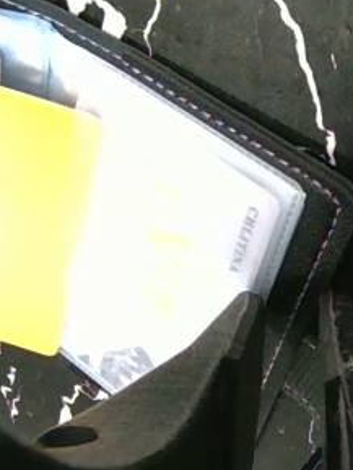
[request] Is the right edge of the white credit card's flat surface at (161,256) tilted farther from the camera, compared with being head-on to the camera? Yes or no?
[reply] No.
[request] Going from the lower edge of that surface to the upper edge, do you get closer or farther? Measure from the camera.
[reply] Closer.
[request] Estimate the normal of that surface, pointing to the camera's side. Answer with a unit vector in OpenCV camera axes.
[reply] x=-0.58, y=0.43, z=-0.69
